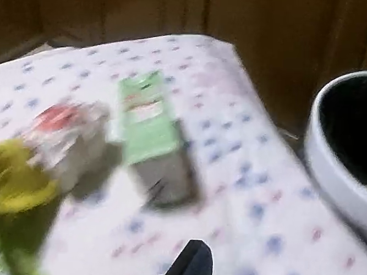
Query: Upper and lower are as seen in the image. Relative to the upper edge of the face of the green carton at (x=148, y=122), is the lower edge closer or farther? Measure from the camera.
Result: Closer.
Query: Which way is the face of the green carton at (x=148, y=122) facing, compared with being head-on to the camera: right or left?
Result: Left.
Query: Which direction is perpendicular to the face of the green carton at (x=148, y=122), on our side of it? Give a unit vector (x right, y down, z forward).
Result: [-0.10, -0.70, -0.70]
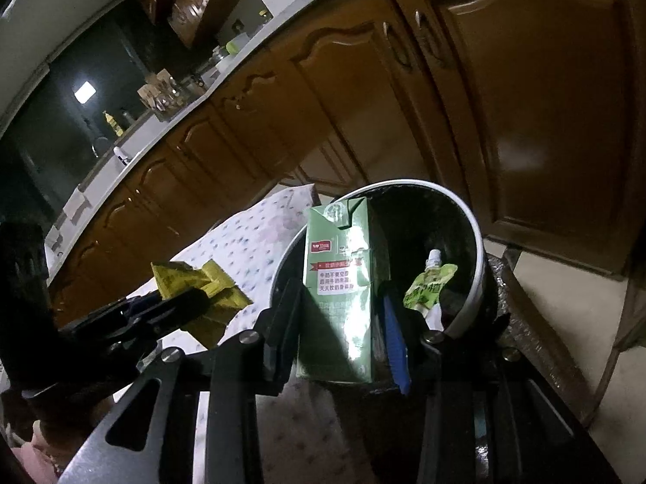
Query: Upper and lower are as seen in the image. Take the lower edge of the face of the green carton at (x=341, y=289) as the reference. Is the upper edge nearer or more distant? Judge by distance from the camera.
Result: More distant.
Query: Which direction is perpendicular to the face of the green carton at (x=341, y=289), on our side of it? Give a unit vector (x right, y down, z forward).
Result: [-0.40, -0.46, -0.79]
